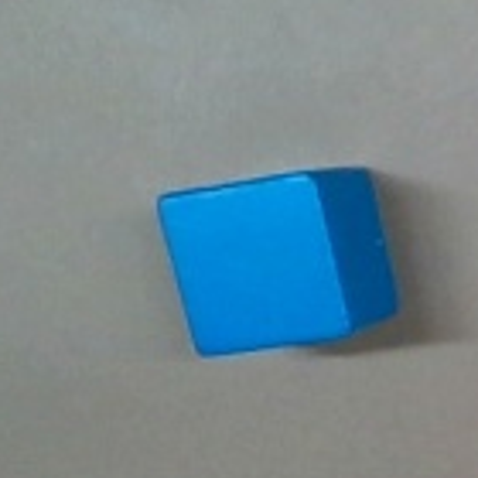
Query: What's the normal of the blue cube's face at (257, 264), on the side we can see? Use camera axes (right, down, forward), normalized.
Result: (-0.37, 0.09, -0.93)
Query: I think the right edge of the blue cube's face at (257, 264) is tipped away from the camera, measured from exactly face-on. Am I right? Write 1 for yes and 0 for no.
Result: 0
